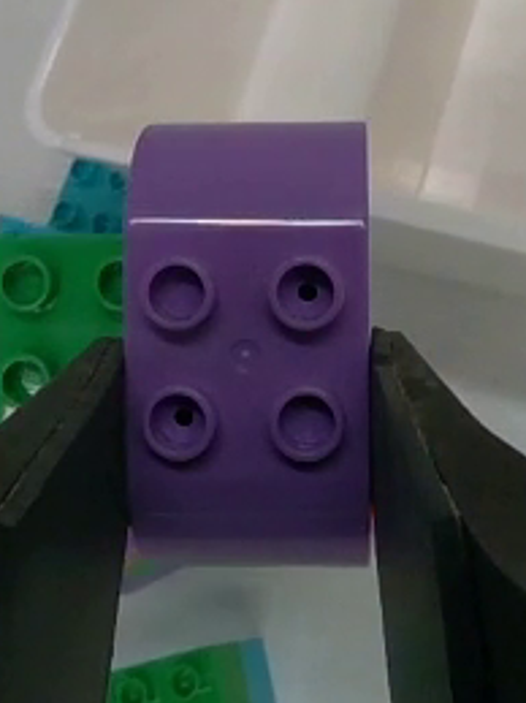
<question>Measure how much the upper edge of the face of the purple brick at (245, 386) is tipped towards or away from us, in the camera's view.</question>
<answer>Towards by 11 degrees.</answer>
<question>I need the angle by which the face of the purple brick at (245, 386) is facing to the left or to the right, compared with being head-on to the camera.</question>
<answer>Left by 3 degrees.</answer>
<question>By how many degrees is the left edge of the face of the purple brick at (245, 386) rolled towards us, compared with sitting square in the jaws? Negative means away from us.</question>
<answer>0</answer>
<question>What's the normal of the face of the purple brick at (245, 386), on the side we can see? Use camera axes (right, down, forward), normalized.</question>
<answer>x=-0.03, y=0.16, z=-0.99</answer>
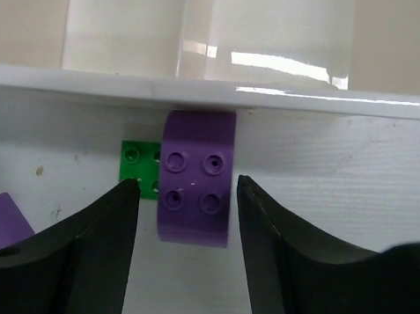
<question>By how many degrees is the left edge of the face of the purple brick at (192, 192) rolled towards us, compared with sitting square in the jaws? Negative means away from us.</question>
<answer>-6</answer>
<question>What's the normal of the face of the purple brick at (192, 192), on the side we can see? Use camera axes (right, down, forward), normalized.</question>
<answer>x=-0.09, y=0.00, z=-1.00</answer>
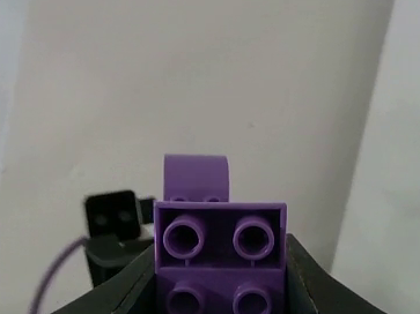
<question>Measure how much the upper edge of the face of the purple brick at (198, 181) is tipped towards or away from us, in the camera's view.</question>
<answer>Away by 18 degrees.</answer>
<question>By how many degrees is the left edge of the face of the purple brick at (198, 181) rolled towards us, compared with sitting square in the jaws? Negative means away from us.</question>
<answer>-1</answer>
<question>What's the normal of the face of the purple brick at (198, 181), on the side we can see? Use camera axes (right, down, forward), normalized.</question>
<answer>x=-0.09, y=-0.35, z=-0.93</answer>
